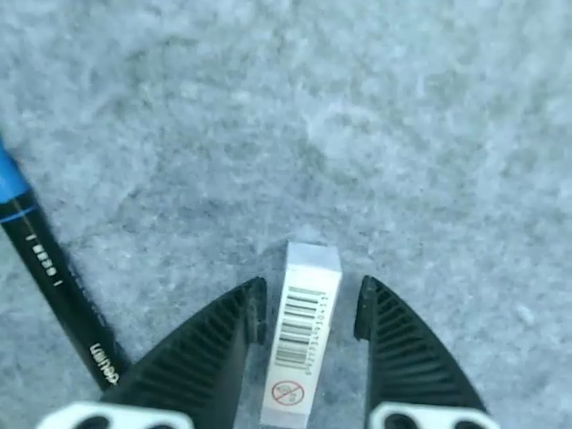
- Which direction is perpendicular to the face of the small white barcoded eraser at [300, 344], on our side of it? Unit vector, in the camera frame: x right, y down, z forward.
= [-0.07, 0.36, -0.93]
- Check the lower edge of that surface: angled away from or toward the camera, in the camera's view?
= away
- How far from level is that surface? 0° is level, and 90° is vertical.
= 1°
